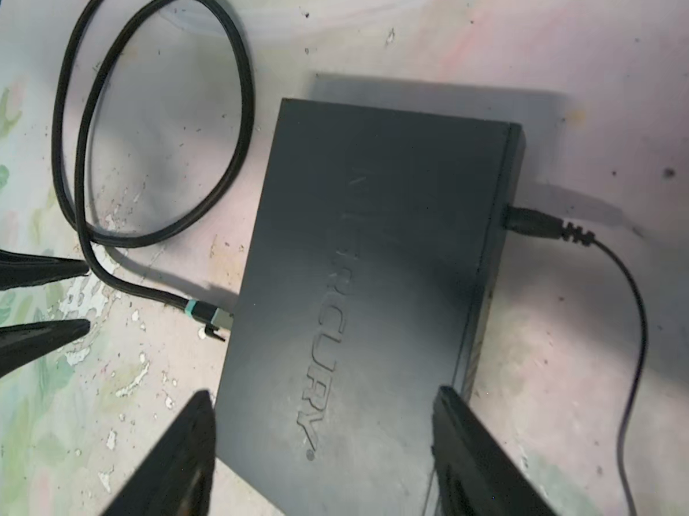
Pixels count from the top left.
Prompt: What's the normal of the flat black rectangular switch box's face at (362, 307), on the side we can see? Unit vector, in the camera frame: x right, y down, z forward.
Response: [-0.46, 0.01, -0.89]

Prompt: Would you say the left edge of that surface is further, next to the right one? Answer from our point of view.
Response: yep

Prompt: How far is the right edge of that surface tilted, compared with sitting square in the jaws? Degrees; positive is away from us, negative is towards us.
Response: -32

